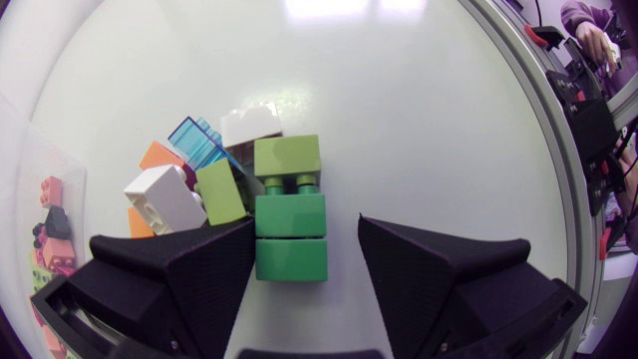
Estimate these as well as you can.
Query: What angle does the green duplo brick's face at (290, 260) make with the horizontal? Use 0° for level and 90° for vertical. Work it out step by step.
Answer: Normal (right, down, forward): x=0.00, y=-0.24, z=-0.97
Up: x=0.01, y=-0.24, z=-0.97
Result: 1 degree
